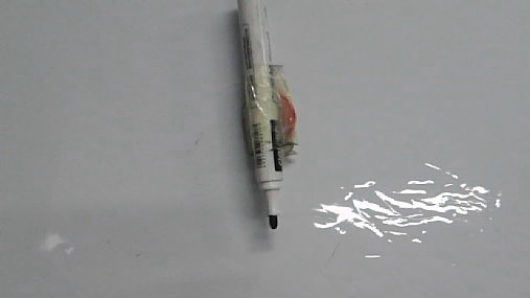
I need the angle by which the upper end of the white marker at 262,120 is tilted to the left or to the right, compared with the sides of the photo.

7 degrees left.

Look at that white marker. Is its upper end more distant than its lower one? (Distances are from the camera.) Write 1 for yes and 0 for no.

1

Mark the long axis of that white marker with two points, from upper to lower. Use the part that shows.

248,0 and 274,228

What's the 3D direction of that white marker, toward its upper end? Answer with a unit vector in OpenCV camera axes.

(-0.10, -0.98, 0.15)

